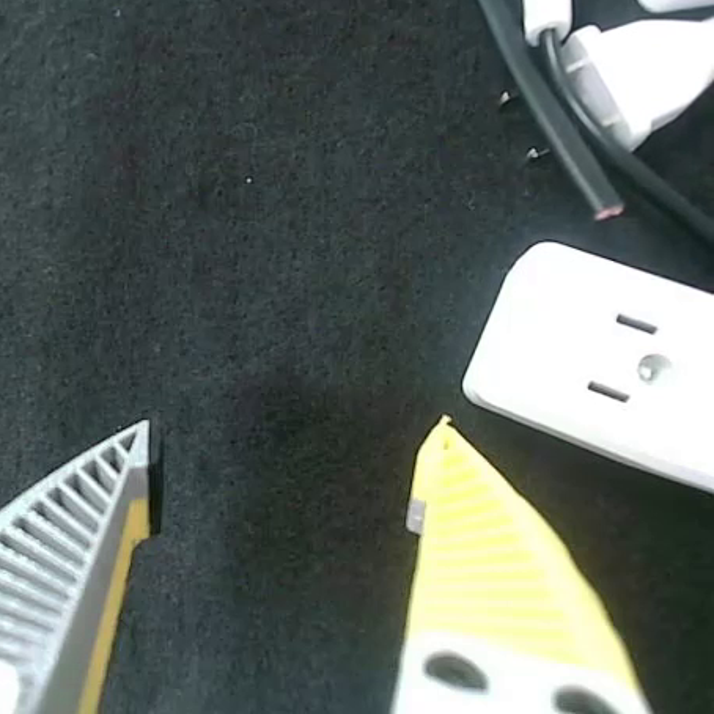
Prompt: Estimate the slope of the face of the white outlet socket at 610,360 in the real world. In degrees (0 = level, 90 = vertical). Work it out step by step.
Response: Normal (right, down, forward): [-0.07, -0.11, -0.99]
Up: [0.02, -0.09, -1.00]
Result: 5 degrees.

